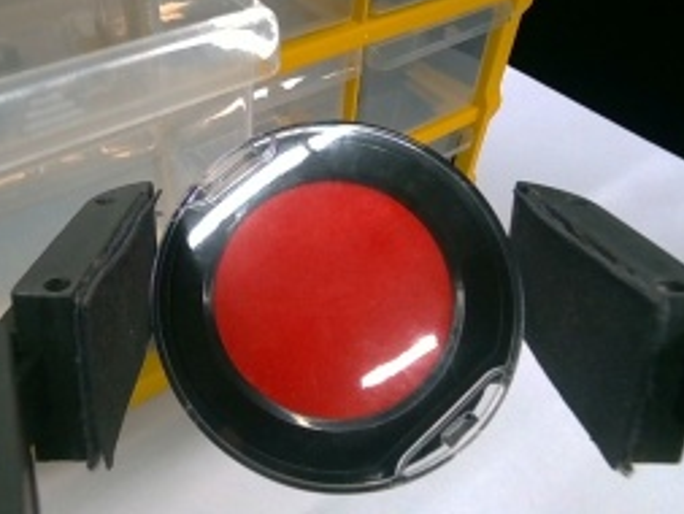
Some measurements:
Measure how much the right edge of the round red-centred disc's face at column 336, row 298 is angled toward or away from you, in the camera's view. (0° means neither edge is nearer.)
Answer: away from me by 7°
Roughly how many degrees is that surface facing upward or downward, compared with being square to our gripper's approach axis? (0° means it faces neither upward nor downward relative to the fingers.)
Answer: upward by 35°
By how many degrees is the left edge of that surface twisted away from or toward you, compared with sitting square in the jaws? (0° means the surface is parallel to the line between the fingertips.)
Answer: 0°
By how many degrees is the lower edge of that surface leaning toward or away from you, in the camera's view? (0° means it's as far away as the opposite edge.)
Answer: toward me by 7°
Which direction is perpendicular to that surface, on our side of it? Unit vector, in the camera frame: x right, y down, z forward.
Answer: [0.12, -0.20, -0.97]
